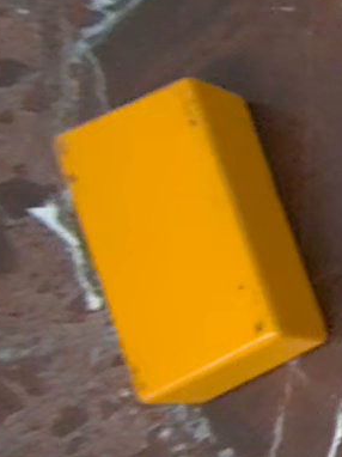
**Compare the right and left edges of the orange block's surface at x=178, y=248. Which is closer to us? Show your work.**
Normal (right, down, forward): (-0.70, -0.16, -0.69)
Result: right

